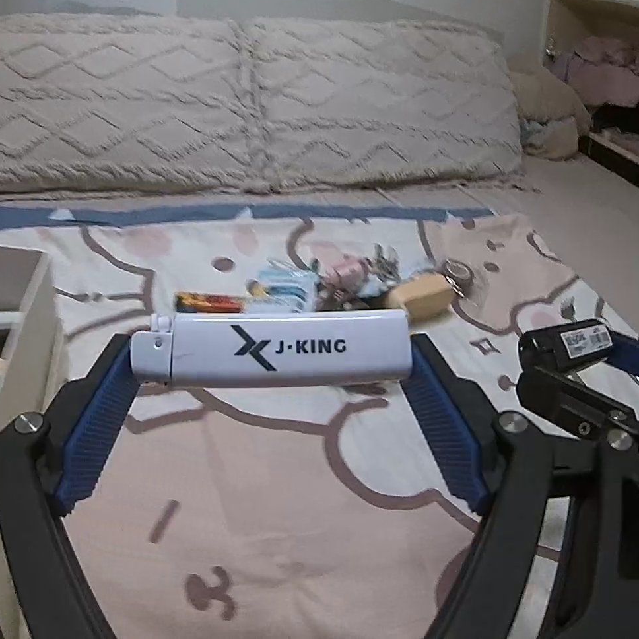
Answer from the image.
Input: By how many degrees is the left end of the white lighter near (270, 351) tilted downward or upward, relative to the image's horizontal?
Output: 1° down
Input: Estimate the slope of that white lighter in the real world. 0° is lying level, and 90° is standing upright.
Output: 3°
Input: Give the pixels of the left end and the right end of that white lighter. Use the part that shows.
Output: (130, 349) and (411, 343)
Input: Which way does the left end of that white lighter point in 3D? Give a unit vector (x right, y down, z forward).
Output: [-0.99, 0.03, -0.13]
